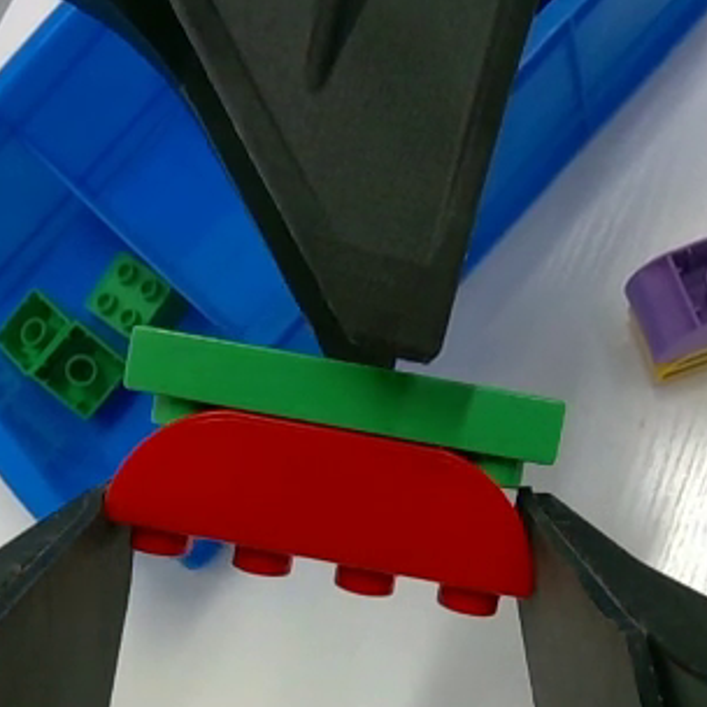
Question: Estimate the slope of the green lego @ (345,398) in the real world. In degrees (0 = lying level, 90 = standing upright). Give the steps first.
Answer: Ends: right (559,437); left (128,358)
Axis, left to right (right, down, forward): [0.98, 0.18, -0.06]
Up: [-0.34, -0.35, -0.88]
Result: 20 degrees

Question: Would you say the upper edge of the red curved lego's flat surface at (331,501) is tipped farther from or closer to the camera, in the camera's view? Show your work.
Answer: Normal (right, down, forward): [-0.06, 0.07, -1.00]
Result: closer

